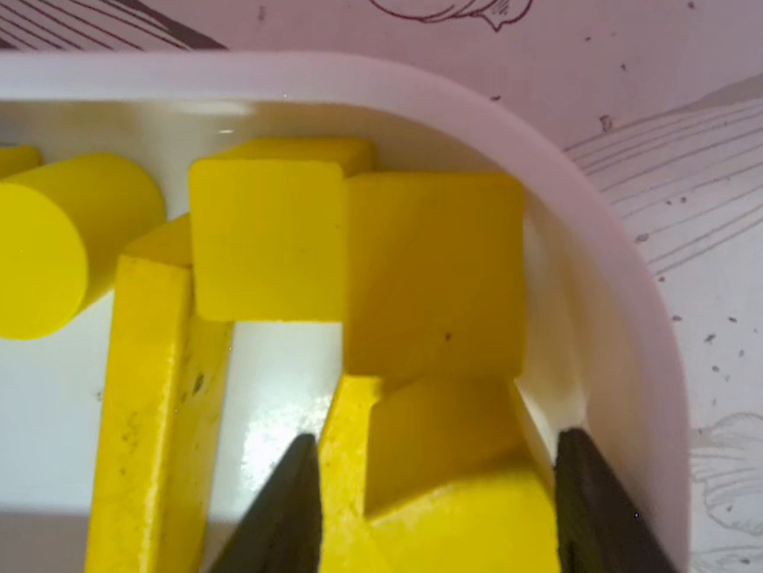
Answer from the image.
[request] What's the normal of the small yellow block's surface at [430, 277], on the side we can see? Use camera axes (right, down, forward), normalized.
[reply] [-0.10, 0.25, -0.96]
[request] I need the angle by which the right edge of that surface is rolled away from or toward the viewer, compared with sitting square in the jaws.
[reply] toward the viewer by 1 degree
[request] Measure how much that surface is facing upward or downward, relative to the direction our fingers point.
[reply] upward by 25 degrees
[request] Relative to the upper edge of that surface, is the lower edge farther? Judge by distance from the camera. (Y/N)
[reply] Y
